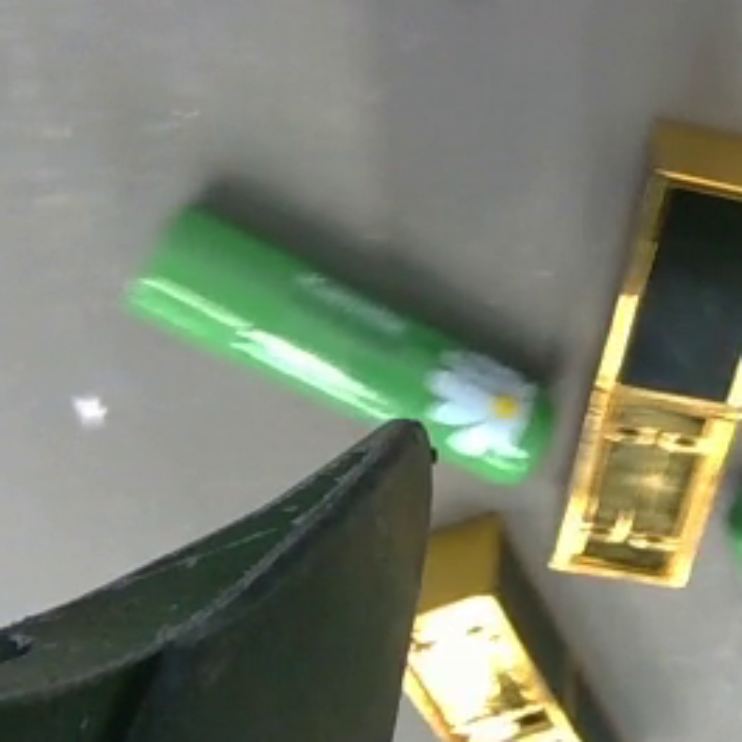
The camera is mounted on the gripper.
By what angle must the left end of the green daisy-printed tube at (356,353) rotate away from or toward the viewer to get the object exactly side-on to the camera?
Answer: turn it away from the viewer by 1°
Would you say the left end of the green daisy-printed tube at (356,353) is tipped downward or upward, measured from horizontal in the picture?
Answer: up
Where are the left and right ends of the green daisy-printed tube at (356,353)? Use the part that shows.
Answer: (148,255) and (549,442)
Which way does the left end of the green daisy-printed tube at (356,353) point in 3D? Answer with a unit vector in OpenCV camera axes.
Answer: [-0.90, -0.43, -0.03]
